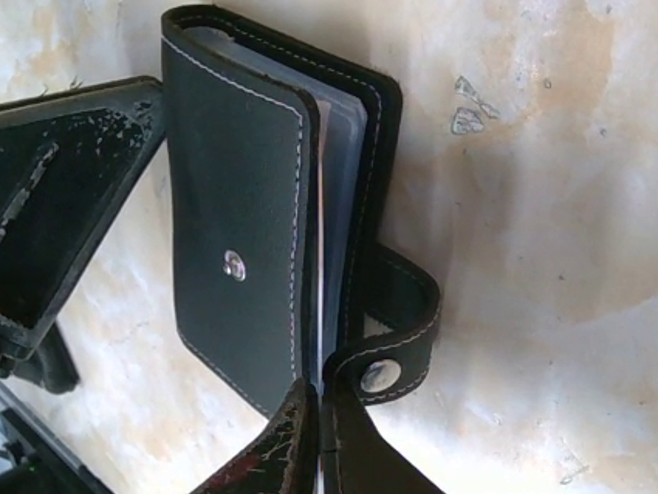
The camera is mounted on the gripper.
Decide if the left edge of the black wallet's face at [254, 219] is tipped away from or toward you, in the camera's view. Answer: Away from me.
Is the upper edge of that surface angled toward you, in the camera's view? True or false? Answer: True.
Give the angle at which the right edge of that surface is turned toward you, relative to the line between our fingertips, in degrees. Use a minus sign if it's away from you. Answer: 46
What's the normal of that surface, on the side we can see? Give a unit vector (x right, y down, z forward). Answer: (-0.73, 0.26, -0.63)
